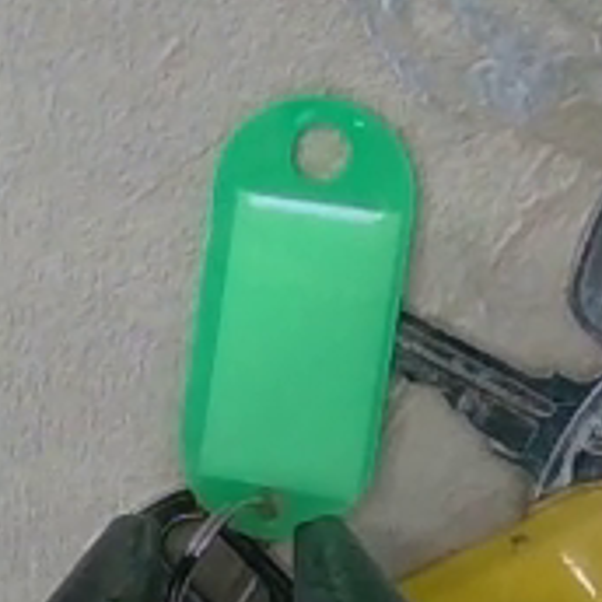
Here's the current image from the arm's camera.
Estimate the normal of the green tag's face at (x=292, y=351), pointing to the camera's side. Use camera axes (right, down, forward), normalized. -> x=-0.07, y=0.08, z=-0.99
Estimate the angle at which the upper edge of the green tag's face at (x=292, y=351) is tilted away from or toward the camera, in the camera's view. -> toward the camera by 7°
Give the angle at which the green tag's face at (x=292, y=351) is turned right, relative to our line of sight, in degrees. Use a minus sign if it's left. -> -4
